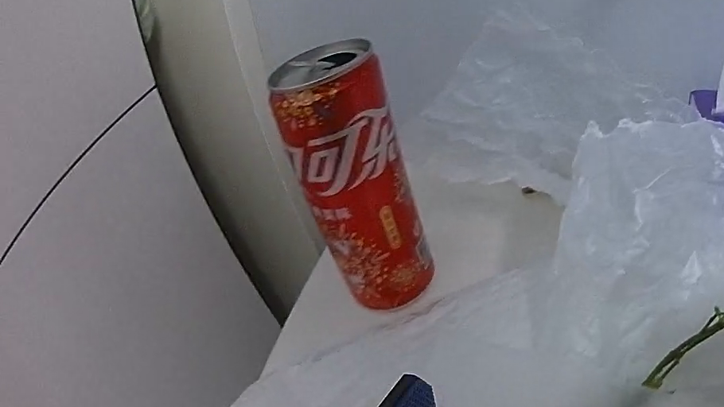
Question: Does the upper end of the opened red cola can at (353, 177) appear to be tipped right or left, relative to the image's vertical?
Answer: left

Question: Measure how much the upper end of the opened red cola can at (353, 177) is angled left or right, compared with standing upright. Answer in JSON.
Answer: {"direction": "right", "degrees": 1}

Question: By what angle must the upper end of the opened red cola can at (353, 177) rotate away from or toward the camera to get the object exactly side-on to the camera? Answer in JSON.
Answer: {"turn": "away", "degrees": 31}

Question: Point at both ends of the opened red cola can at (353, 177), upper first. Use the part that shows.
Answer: (317, 46) and (402, 306)

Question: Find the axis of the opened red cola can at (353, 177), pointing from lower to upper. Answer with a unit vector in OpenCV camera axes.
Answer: x=-0.30, y=-0.80, z=-0.52

